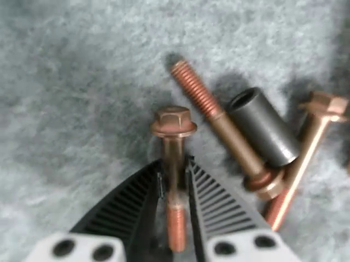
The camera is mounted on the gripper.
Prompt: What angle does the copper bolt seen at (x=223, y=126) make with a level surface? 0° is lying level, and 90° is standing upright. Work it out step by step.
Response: Ends: lower (x=274, y=196); upper (x=175, y=60)
Axis, upper to lower (right, down, forward): x=0.60, y=0.77, z=0.21
Up: x=0.03, y=0.27, z=-0.96
Result: 2 degrees

